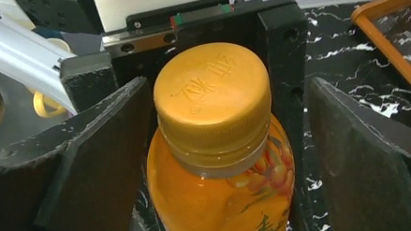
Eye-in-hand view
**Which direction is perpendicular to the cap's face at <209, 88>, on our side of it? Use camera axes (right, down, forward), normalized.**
x=-0.15, y=-0.57, z=-0.81

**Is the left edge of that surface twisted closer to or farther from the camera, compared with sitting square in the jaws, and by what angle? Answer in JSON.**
{"direction": "farther", "degrees": 5}

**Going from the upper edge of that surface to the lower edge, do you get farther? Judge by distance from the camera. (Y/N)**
N

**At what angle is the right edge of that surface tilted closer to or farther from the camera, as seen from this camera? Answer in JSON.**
{"direction": "closer", "degrees": 10}

